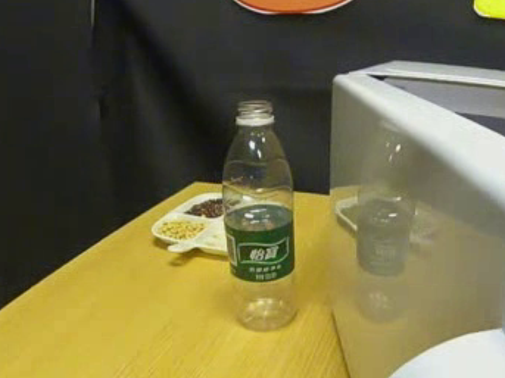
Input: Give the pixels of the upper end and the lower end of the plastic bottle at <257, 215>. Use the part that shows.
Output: <253, 100> and <267, 330>
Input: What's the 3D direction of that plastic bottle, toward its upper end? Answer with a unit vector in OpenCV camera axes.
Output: x=-0.05, y=-0.99, z=-0.13
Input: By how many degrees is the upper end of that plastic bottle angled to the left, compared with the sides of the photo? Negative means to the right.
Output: 4
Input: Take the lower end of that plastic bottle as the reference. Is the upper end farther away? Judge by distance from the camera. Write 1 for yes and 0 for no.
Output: 0
